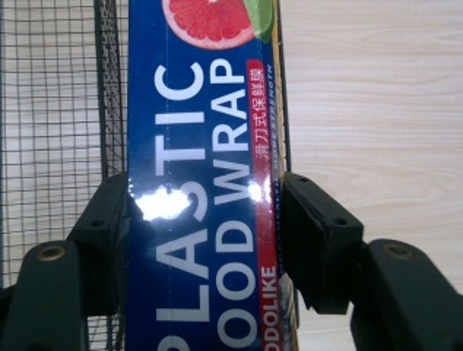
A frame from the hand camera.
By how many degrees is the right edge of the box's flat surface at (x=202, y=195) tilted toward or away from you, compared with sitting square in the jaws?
5° toward me

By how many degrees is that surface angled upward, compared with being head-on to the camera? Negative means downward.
5

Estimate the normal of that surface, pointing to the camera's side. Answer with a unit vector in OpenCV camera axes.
[0.09, -0.16, -0.98]

